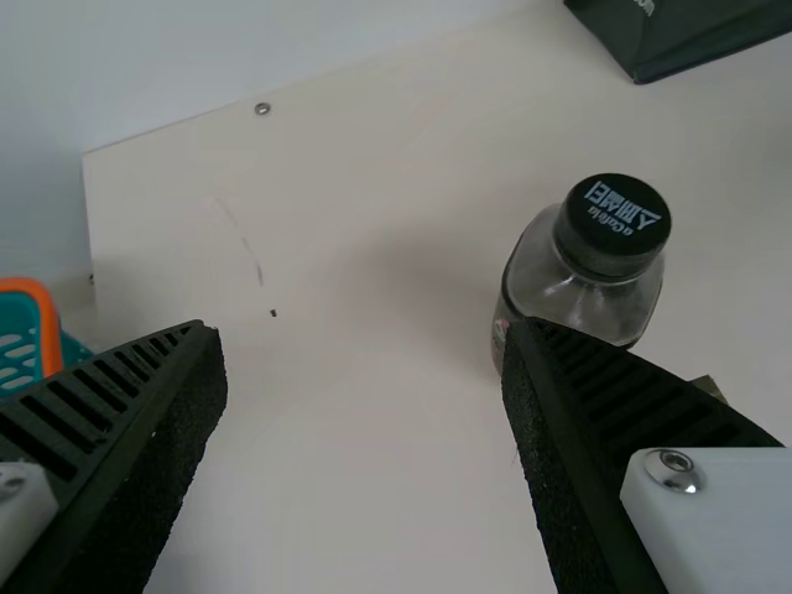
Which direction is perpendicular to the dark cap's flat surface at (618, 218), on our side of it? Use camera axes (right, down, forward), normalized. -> (-0.06, -0.41, -0.91)
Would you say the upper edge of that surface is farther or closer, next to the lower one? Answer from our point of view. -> farther
